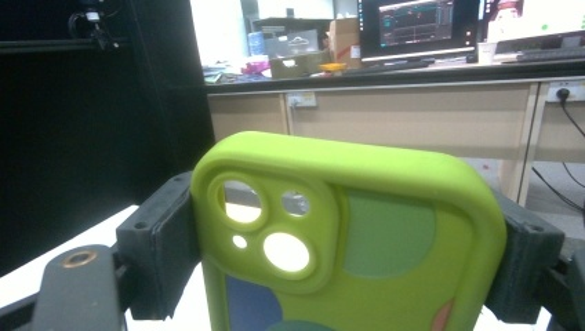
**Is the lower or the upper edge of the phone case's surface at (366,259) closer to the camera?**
The upper edge

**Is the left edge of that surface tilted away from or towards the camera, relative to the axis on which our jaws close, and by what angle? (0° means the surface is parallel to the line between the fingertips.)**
Away from the camera by 14 deg

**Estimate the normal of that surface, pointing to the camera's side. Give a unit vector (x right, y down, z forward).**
(-0.24, 0.29, -0.93)

